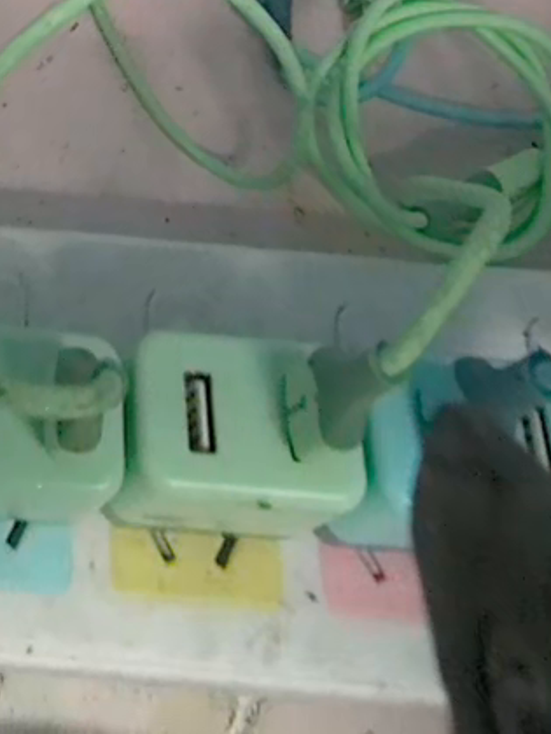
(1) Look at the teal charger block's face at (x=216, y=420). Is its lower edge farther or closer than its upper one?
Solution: closer
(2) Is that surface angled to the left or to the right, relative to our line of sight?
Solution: to the right
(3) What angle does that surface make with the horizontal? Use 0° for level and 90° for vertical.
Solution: 6°
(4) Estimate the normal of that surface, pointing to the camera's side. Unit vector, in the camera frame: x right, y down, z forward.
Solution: (0.23, -0.29, -0.93)
